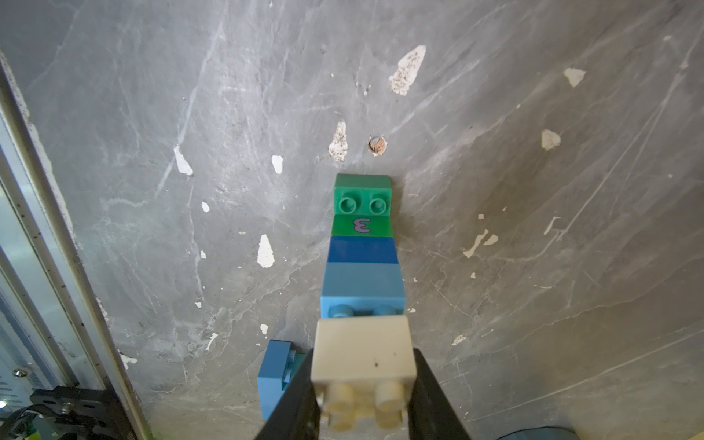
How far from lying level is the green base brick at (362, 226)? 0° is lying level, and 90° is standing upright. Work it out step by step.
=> Ends: right (393, 228); left (331, 224)
Axis, left to right (right, down, forward): (1.00, 0.06, -0.04)
Up: (-0.02, 0.51, -0.86)
Result: 2°.
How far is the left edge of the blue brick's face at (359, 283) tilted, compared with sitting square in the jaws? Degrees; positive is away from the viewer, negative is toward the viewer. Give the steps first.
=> Normal (right, down, forward): (0.03, -0.83, -0.55)
Line between the fingertips: (1.00, 0.01, -0.04)
Result: -3
